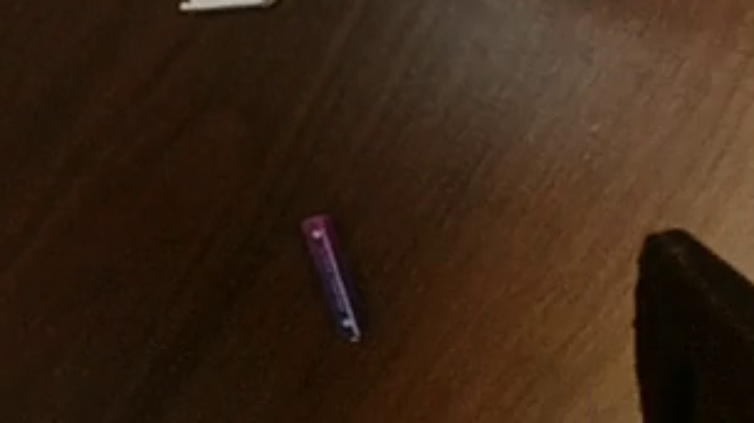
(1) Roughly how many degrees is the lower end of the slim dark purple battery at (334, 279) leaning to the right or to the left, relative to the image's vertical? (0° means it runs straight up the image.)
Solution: To the right by 18°.
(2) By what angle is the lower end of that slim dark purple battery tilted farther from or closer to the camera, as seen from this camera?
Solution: 0°.
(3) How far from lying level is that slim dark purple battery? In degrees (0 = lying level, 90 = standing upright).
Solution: 1°.
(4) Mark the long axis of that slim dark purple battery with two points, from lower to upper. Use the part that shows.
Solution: (354, 341) and (314, 216)
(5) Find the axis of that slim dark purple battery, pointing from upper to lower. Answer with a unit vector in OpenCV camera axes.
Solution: (0.32, 0.95, -0.06)
